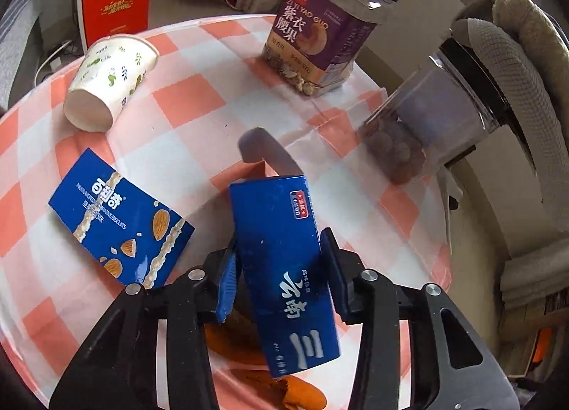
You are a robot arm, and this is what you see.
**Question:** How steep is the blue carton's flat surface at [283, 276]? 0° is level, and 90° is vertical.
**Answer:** 17 degrees

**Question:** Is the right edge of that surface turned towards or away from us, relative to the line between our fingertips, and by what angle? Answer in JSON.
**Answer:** {"direction": "away", "degrees": 6}

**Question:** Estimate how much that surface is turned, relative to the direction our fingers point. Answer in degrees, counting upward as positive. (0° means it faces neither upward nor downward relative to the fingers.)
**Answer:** 30

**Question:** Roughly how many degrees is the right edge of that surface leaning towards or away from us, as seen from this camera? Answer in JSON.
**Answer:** {"direction": "away", "degrees": 7}

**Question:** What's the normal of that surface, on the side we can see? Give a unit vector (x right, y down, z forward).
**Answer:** x=0.11, y=-0.15, z=-0.98

